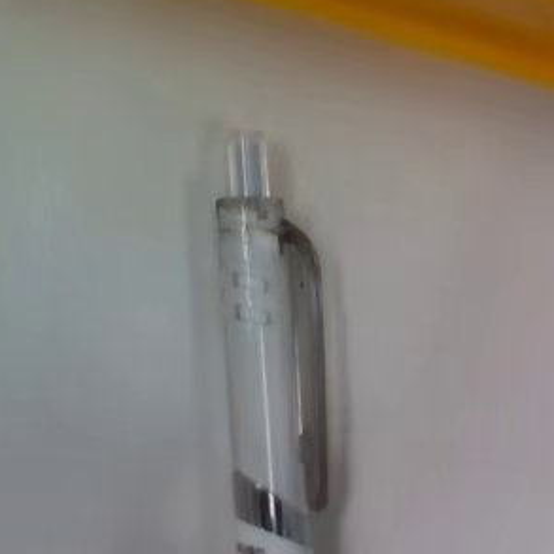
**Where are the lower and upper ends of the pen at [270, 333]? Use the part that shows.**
[297, 553] and [245, 132]

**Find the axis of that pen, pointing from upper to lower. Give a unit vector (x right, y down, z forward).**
x=0.10, y=1.00, z=0.01

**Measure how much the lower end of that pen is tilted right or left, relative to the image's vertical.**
7 degrees right

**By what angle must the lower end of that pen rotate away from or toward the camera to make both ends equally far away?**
Turn it 3 degrees toward the camera

